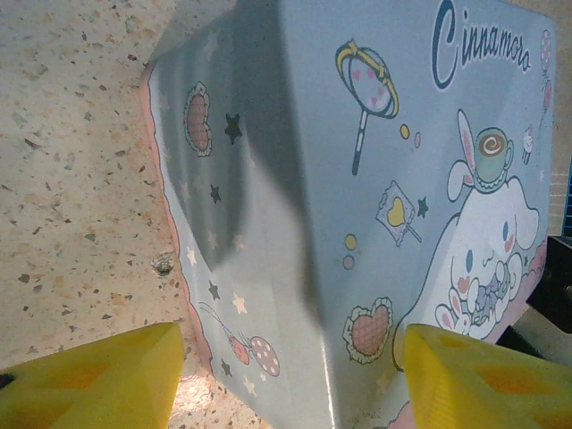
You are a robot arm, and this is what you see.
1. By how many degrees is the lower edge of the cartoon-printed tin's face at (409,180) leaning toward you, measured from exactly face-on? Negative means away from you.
-4
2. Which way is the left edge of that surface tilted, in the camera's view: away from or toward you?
toward
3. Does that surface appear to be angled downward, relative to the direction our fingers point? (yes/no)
no
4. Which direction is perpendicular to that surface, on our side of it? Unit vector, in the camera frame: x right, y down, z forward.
(0.65, 0.10, -0.76)
